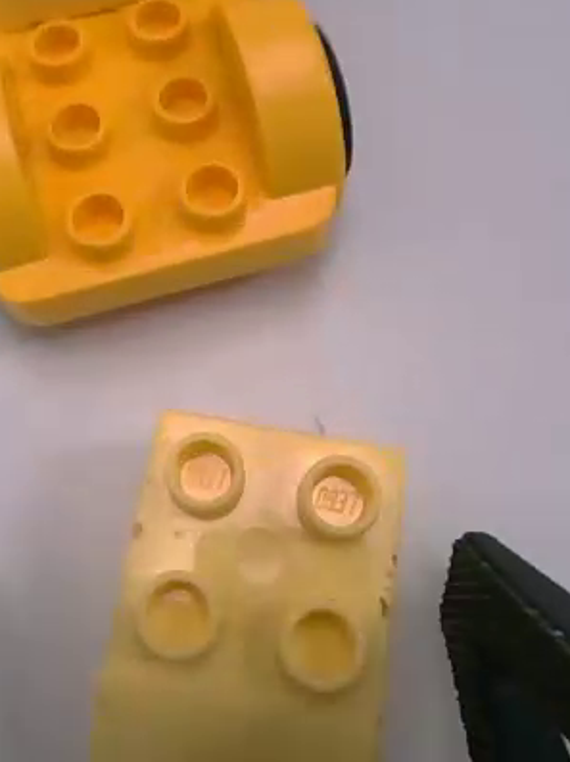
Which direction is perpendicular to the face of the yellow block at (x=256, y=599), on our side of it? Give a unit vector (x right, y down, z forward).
[0.04, -0.26, -0.97]
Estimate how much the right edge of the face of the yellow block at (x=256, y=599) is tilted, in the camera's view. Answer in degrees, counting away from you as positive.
0
